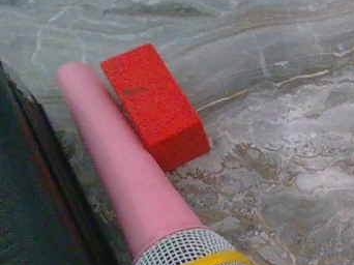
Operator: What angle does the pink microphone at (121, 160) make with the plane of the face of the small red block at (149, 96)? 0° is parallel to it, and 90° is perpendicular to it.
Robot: 8°
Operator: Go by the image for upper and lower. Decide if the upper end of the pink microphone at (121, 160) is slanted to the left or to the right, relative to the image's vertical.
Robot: left
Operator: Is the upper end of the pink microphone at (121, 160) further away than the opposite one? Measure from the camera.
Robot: yes
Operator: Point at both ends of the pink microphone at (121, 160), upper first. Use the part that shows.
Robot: (66, 64) and (169, 243)
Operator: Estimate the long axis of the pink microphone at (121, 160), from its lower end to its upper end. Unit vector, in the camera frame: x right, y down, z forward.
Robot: x=-0.39, y=-0.62, z=0.68
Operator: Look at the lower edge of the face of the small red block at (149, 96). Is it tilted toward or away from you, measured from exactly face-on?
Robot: toward
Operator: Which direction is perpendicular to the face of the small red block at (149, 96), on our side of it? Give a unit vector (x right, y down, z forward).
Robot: x=-0.23, y=-0.53, z=-0.82
